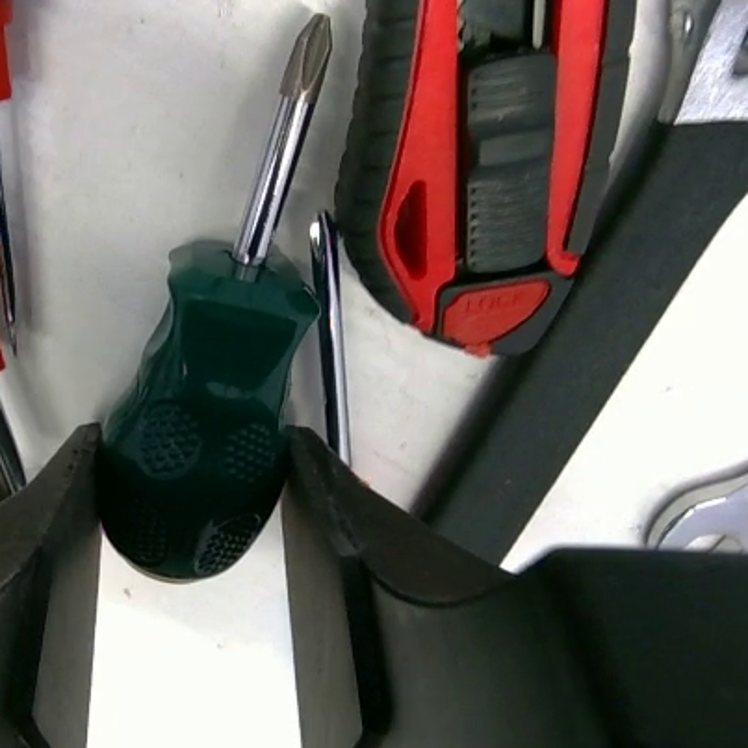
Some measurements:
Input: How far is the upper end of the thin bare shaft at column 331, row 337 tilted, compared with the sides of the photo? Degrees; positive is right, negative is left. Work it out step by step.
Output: Ends: upper column 322, row 210; lower column 340, row 465
Result: -4
